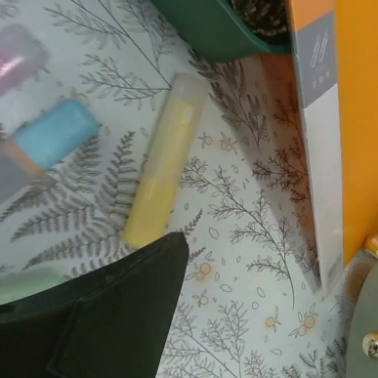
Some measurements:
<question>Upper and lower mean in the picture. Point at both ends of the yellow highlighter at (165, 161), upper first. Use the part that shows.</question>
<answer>(191, 74) and (138, 248)</answer>
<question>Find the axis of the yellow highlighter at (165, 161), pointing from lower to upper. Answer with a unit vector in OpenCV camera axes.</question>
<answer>(0.28, -0.96, 0.06)</answer>
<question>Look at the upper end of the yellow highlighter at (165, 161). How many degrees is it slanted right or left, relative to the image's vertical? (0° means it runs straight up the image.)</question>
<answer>17 degrees right</answer>
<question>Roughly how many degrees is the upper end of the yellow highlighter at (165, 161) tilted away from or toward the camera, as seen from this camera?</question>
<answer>6 degrees away from the camera</answer>
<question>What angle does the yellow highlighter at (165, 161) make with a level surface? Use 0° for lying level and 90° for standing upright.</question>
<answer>2 degrees</answer>
